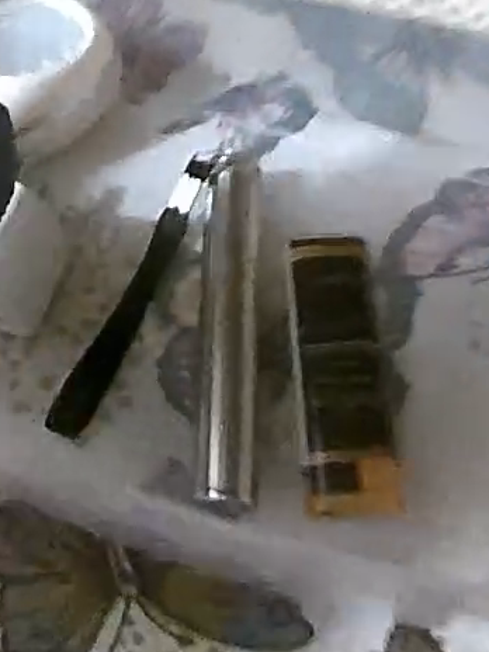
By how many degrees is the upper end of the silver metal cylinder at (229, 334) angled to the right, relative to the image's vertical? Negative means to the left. 2
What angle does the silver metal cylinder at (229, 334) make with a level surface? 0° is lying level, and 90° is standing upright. 5 degrees
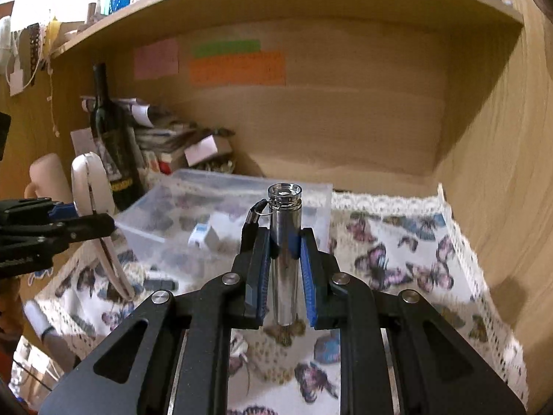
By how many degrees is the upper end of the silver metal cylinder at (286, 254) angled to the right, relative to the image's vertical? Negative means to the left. 1
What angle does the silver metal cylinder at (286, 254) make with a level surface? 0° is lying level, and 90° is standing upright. 69 degrees
